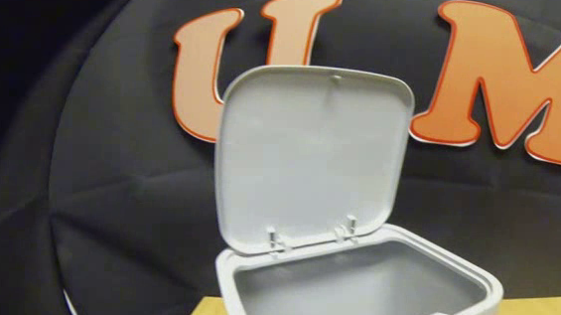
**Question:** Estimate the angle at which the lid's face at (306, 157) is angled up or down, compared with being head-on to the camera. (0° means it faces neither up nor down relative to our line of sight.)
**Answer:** down by 12 degrees

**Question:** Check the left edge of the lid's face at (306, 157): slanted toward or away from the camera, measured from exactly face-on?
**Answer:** toward

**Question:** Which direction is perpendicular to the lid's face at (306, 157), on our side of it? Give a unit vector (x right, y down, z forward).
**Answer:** (0.28, 0.18, -0.94)

